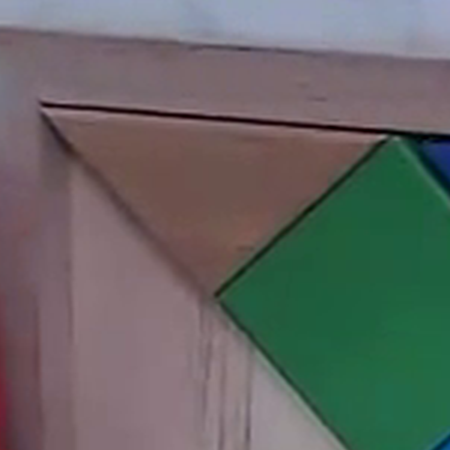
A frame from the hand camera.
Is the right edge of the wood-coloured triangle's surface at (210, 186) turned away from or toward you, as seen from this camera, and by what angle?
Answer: toward by 31°
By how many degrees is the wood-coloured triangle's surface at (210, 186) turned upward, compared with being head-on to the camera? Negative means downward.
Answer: -7
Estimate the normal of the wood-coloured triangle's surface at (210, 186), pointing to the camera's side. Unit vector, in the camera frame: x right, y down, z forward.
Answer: (-0.50, 0.13, -0.85)
